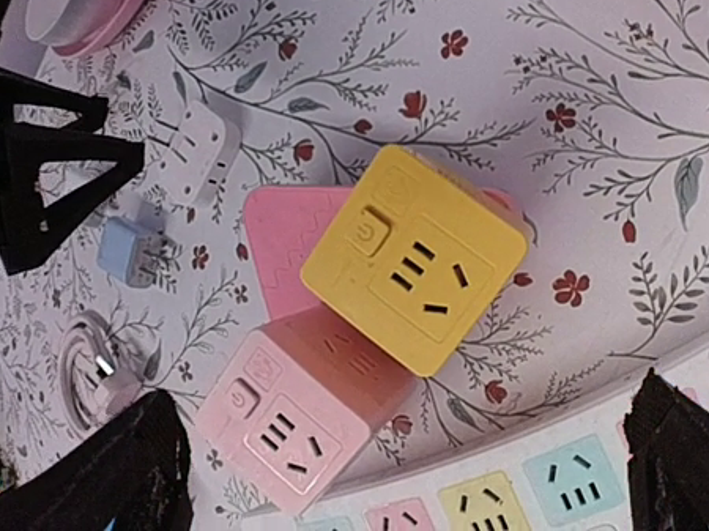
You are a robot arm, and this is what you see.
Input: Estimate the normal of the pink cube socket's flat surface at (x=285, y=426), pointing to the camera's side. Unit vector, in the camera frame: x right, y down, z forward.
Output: x=-0.36, y=0.09, z=-0.93
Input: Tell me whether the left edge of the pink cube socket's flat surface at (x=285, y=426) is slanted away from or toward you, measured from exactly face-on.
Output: Away.
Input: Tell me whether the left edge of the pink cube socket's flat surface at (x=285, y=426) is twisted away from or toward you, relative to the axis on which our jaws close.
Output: Away.
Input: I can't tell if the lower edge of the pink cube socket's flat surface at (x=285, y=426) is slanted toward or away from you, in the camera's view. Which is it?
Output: Away.
